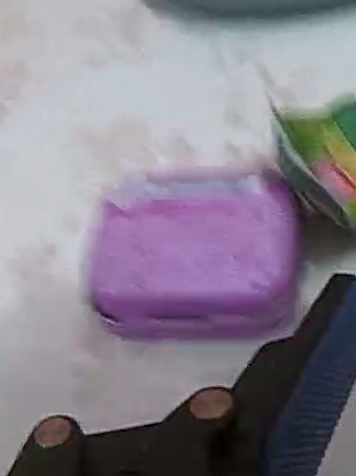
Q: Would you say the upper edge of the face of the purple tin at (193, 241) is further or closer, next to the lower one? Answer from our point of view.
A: Further
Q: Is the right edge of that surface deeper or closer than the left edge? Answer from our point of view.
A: Closer
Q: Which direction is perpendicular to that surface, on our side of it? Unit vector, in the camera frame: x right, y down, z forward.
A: [-0.33, -0.63, -0.71]
